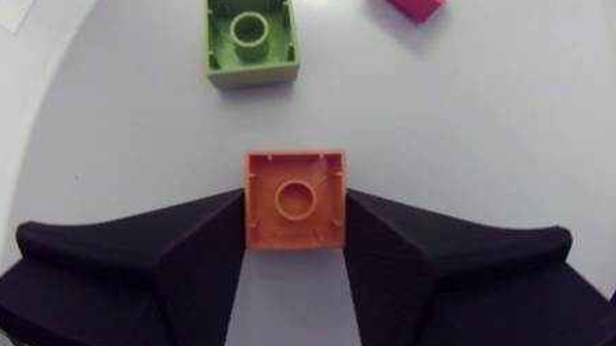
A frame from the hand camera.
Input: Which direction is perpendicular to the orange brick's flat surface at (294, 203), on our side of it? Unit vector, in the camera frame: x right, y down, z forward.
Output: x=0.10, y=-0.02, z=-0.99
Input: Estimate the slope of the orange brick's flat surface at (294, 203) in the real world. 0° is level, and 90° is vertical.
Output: 2 deg.
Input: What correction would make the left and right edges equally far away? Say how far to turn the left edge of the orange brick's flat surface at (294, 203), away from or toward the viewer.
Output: Turn it away from the viewer by 4 deg.
